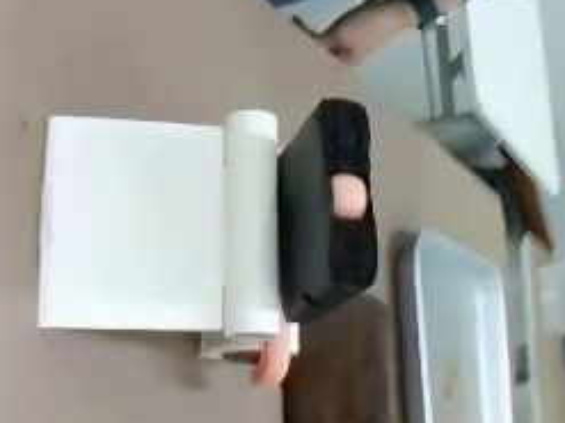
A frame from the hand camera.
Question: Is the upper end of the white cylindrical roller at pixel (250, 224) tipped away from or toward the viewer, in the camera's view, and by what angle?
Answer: away by 15 deg

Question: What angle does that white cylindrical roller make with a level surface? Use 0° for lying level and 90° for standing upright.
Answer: 1 deg

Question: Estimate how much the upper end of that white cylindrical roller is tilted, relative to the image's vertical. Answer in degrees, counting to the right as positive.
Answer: 1

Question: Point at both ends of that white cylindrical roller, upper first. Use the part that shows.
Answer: (252, 110) and (250, 337)

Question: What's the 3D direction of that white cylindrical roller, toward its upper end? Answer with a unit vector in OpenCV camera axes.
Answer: x=0.00, y=-0.96, z=0.27

